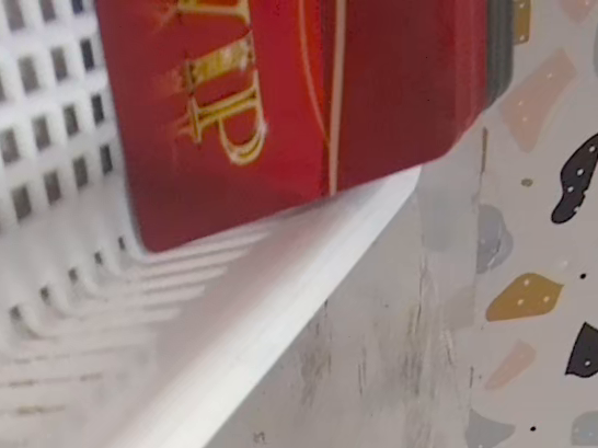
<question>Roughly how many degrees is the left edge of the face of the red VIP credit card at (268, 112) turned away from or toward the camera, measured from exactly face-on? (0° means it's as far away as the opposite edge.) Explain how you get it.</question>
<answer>Normal (right, down, forward): [-0.10, 0.15, -0.98]
Result: 8° away</answer>
